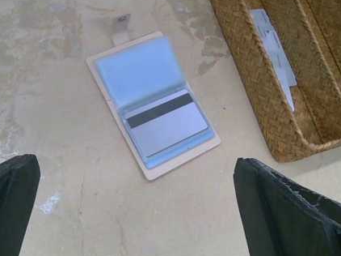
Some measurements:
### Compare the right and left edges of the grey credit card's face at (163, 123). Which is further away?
right

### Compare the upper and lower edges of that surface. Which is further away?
upper

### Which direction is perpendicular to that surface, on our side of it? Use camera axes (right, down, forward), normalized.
(0.29, -0.30, -0.91)

